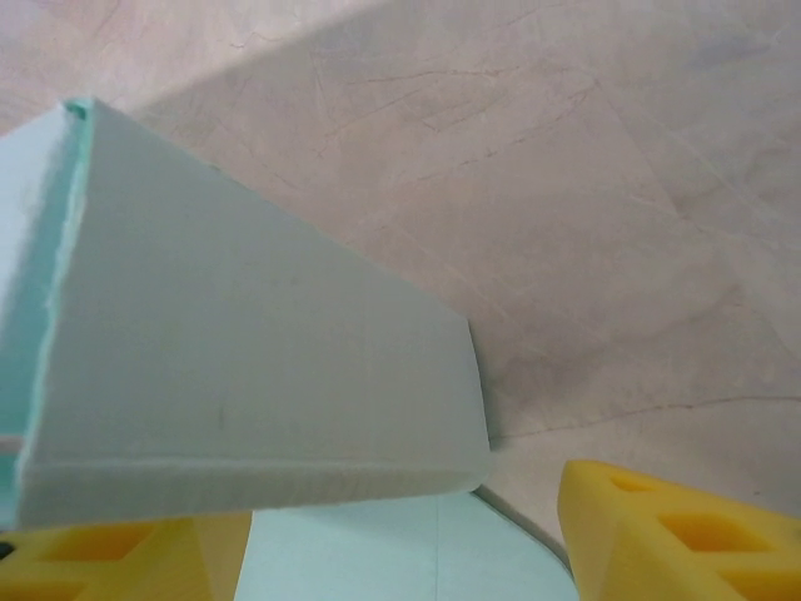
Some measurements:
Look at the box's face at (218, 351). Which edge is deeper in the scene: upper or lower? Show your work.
Normal (right, down, forward): (0.83, -0.26, -0.50)
Result: the upper edge

